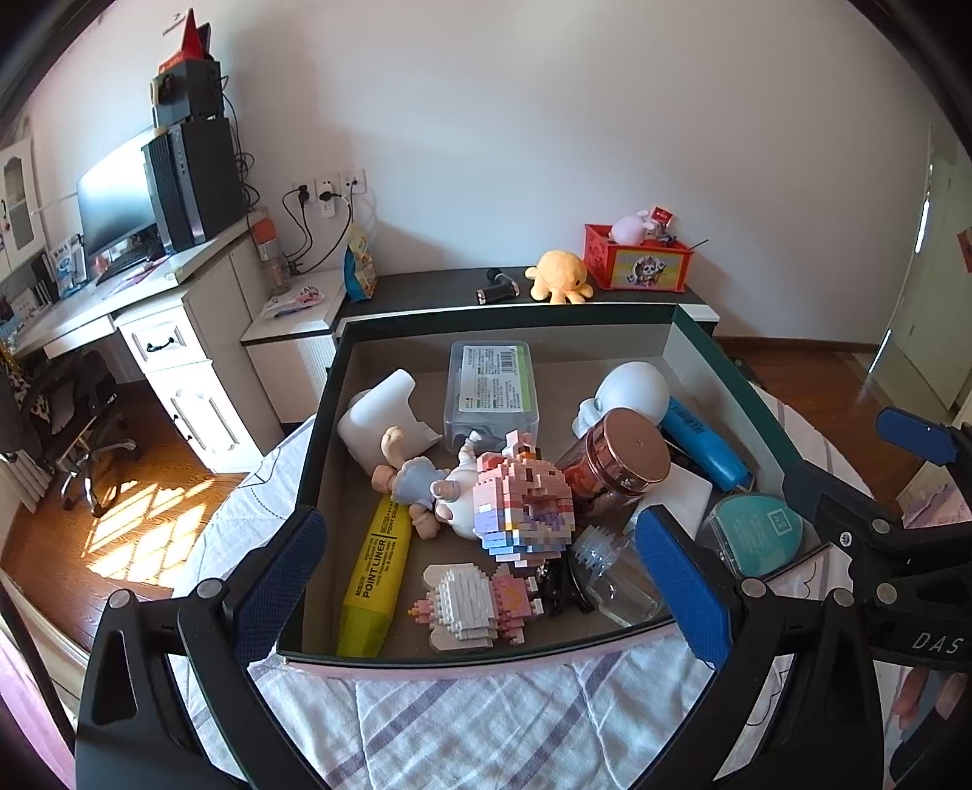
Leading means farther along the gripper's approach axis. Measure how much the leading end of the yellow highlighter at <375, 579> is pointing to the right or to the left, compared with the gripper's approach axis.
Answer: right by 7°
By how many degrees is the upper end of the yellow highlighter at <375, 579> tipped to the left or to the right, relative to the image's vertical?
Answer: right by 15°
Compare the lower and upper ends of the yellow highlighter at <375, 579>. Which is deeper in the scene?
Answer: upper
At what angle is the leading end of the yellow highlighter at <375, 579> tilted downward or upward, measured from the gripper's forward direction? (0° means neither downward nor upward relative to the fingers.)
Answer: up by 27°
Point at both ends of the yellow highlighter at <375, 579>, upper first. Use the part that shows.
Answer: <397, 498> and <355, 660>
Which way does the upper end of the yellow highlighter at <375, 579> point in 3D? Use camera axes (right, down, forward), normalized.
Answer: [0.09, -0.65, 0.75]
